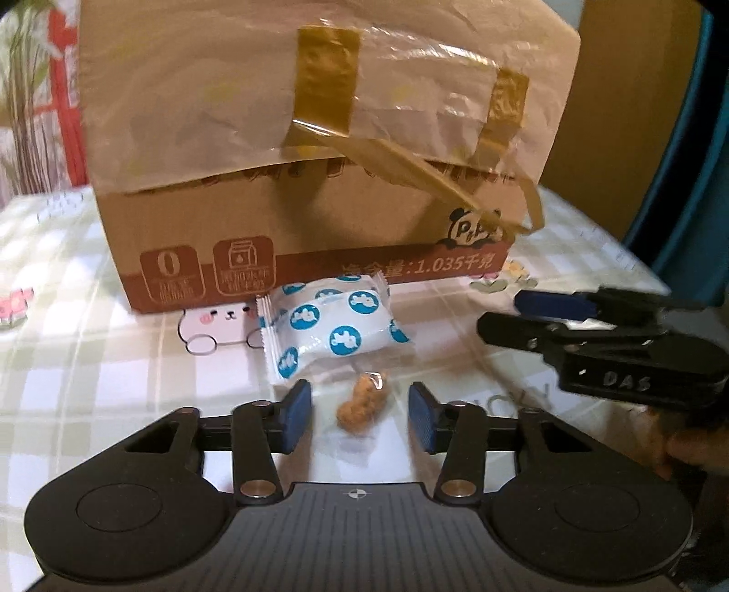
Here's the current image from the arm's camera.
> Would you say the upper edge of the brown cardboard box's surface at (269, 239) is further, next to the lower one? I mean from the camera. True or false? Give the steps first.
Normal (right, down, forward): [0.32, 0.67, -0.66]
Result: false
